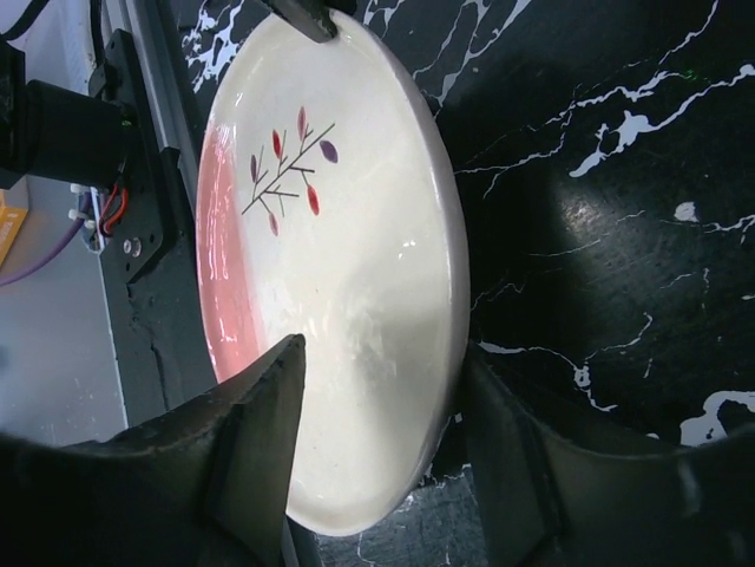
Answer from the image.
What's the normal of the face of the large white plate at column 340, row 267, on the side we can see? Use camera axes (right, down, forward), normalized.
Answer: (-0.77, 0.05, -0.63)
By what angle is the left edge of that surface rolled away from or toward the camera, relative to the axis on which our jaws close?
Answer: 50 degrees away
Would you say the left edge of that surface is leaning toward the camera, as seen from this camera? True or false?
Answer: false
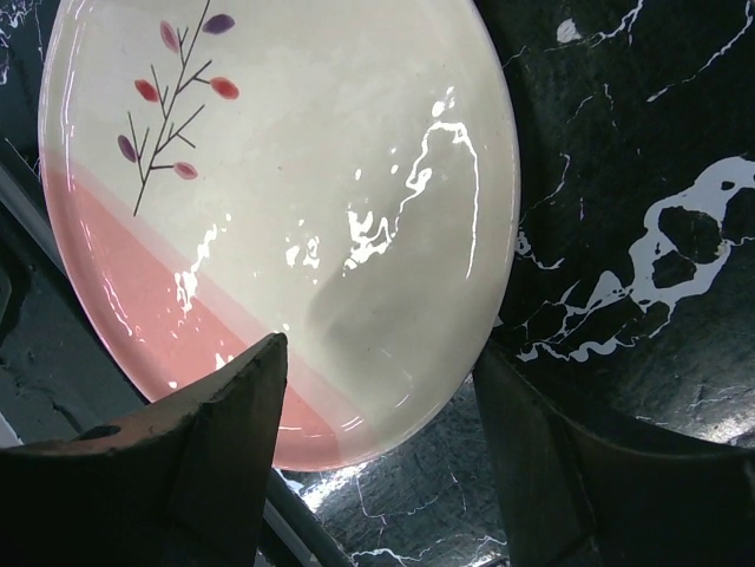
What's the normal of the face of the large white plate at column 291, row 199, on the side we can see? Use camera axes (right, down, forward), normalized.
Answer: (-0.41, 0.19, -0.89)
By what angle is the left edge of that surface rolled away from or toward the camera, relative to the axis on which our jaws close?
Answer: 23 degrees away
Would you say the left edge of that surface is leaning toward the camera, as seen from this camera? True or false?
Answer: false
